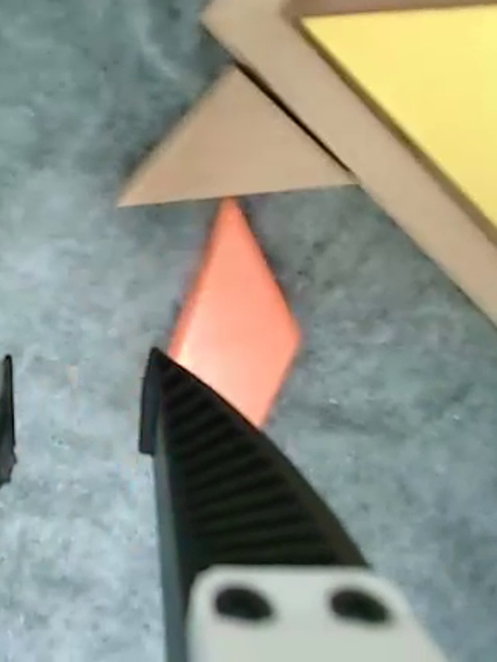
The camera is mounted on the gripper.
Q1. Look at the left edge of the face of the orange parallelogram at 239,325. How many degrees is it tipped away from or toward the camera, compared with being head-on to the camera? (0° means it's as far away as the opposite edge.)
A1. 15° toward the camera

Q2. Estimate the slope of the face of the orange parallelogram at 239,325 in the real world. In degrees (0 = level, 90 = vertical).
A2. 4°

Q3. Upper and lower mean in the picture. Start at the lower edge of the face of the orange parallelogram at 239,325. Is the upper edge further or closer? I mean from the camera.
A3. Closer

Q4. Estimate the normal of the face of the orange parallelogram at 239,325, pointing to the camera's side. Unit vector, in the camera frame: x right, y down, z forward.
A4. [0.25, 0.42, -0.87]

